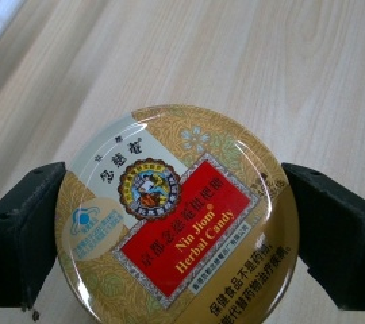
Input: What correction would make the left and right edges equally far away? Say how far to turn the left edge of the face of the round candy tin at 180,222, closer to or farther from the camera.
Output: turn it 7 degrees farther from the camera
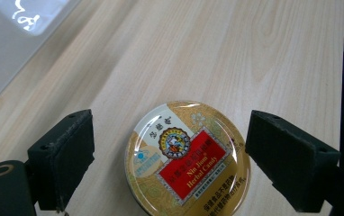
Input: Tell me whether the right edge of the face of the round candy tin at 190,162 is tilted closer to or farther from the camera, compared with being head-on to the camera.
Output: farther from the camera
